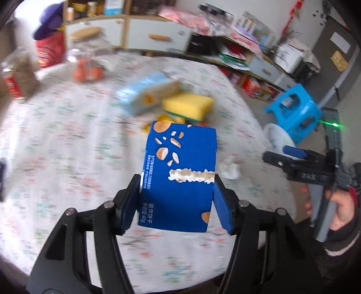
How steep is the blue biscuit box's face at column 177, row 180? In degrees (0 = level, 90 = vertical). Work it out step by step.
Normal (right, down, forward): [0.07, -0.28, -0.96]
Up: [0.30, -0.49, -0.82]
Result: 19°.
